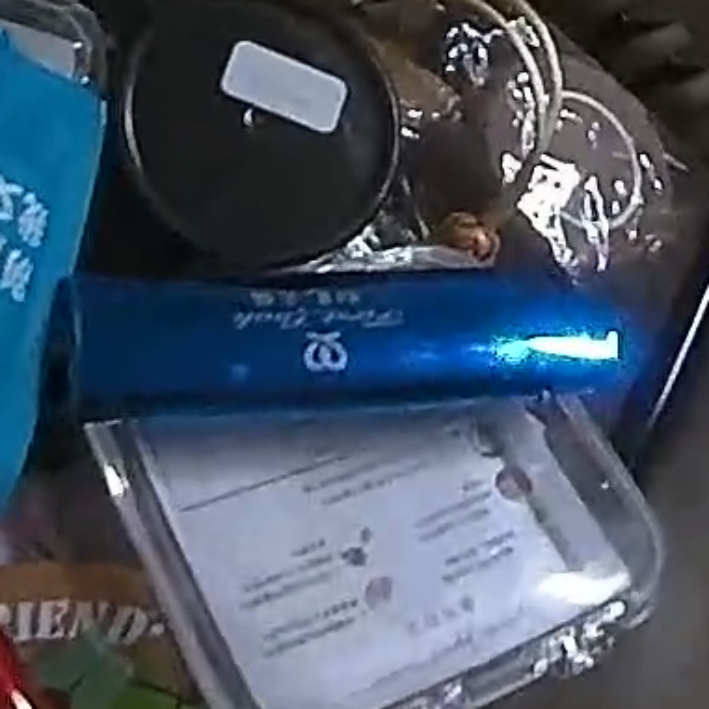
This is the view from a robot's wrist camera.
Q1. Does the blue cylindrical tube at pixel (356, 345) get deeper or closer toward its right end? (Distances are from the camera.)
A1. deeper

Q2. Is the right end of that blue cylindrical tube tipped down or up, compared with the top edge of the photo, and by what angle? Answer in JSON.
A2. {"direction": "up", "degrees": 2}

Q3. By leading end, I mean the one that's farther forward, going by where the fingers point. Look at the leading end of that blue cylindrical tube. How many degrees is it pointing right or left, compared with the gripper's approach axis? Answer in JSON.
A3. {"direction": "right", "degrees": 71}

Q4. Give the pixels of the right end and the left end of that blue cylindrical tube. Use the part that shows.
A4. (642, 328) and (69, 347)

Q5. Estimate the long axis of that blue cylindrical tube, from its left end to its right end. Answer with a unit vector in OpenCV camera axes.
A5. [0.94, -0.04, 0.34]

